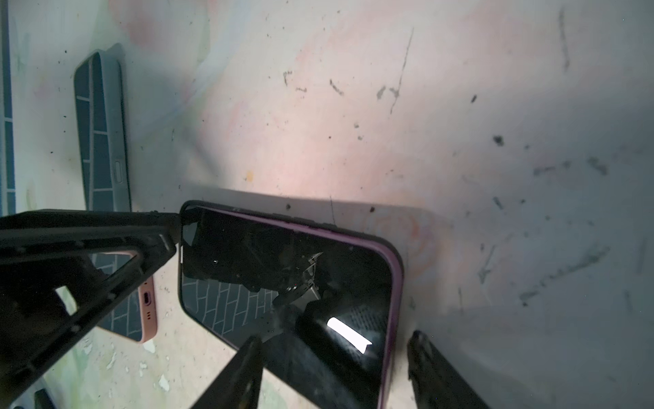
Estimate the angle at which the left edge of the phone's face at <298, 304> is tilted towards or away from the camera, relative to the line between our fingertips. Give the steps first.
Normal (right, down, forward): x=-0.48, y=0.05, z=-0.88
Line between the fingertips: x=1.00, y=0.00, z=-0.01
Result: 28 deg away.

